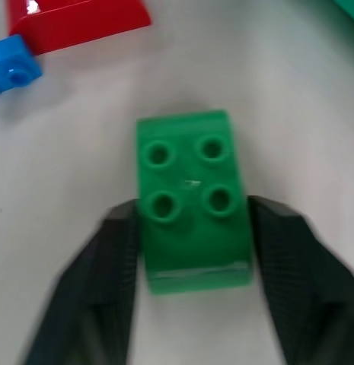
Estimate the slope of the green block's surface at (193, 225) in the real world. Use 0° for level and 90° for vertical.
6°
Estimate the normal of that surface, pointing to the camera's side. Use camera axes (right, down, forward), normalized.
[-0.04, -0.16, -0.99]
